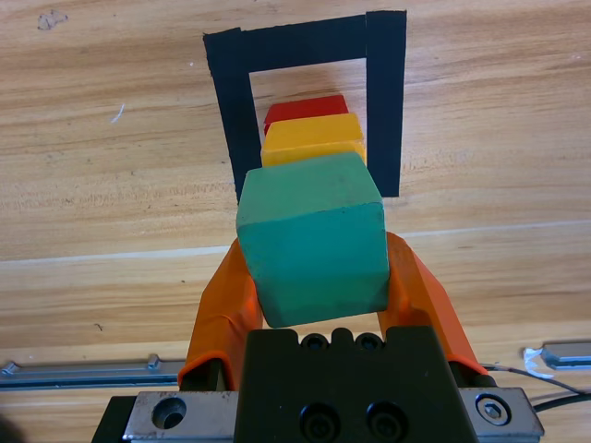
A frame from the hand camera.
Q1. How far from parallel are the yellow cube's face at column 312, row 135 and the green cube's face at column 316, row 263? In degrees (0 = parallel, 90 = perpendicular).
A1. 86°.

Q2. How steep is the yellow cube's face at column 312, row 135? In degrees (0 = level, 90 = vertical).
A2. 87°.

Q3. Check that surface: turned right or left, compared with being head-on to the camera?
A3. Left.

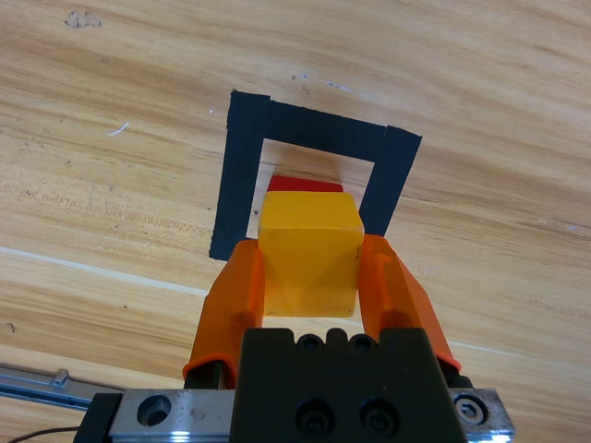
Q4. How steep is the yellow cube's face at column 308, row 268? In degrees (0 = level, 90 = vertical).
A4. 2°.

